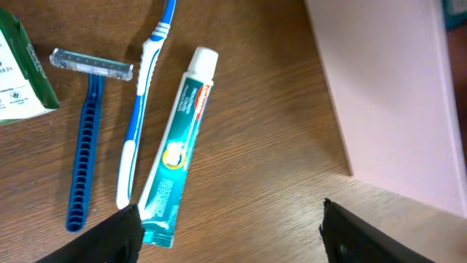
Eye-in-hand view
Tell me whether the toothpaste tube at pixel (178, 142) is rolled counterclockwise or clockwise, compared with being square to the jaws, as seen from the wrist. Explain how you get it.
Ends: upper (208, 48); lower (146, 243)
Axis, lower to upper (right, down, forward): x=0.31, y=-0.95, z=-0.04
Fingers: x=0.00, y=-0.44, z=0.90
Result: CW
